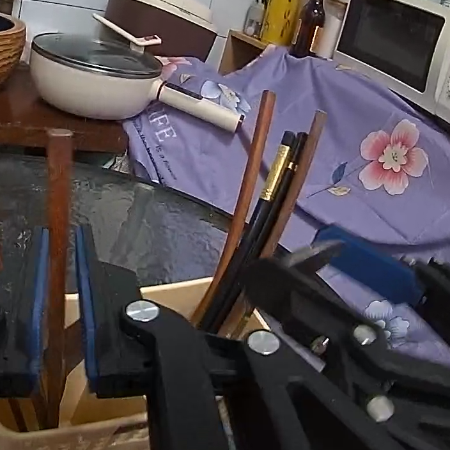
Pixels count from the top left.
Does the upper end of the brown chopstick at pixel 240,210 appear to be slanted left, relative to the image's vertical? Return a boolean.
False

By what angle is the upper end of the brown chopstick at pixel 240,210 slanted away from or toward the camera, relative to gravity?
26 degrees away.

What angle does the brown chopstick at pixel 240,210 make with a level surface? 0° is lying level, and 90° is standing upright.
63 degrees.

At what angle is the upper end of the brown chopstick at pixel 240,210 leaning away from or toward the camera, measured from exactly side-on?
2 degrees toward.

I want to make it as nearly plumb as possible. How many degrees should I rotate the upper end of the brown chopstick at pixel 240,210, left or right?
Turn it 9 degrees right.

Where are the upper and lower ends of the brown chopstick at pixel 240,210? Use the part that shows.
271,91 and 198,325

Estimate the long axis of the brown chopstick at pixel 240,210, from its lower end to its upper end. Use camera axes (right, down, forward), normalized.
[0.30, -0.95, -0.07]

